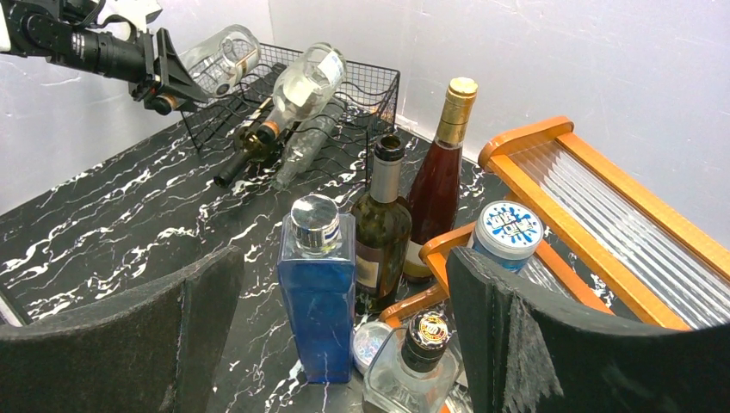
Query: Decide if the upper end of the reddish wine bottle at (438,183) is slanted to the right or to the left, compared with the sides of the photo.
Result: To the right
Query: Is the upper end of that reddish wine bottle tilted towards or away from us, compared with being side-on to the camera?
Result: Towards us
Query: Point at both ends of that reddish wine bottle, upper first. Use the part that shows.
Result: (467,78) and (410,281)
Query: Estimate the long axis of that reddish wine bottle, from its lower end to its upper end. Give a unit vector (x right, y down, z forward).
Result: x=0.09, y=-0.74, z=-0.66
